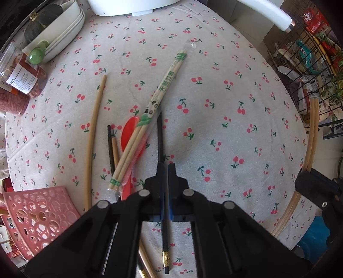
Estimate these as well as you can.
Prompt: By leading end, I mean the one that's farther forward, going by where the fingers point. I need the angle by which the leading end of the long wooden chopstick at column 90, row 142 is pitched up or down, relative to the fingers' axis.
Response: up by 65 degrees

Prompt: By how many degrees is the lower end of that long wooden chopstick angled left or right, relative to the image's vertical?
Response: left by 7 degrees

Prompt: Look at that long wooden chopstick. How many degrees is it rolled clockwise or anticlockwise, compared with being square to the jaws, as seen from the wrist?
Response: clockwise by 5 degrees

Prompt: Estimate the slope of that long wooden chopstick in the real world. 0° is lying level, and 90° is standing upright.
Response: 0 degrees

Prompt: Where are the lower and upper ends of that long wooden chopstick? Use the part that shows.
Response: column 89, row 210 and column 105, row 75

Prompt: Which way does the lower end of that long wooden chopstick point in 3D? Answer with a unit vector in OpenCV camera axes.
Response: (-0.07, 0.99, -0.13)

